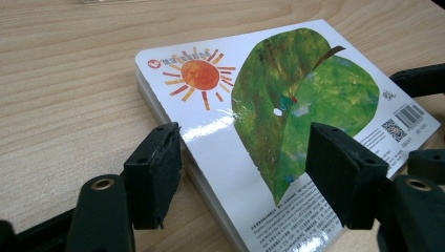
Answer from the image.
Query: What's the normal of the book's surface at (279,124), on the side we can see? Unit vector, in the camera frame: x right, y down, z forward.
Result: (0.22, -0.52, -0.83)
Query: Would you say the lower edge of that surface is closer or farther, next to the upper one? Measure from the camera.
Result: closer
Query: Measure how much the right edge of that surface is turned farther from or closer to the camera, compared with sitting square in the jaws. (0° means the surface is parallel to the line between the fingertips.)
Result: farther from the camera by 13 degrees
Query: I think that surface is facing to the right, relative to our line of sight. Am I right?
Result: yes
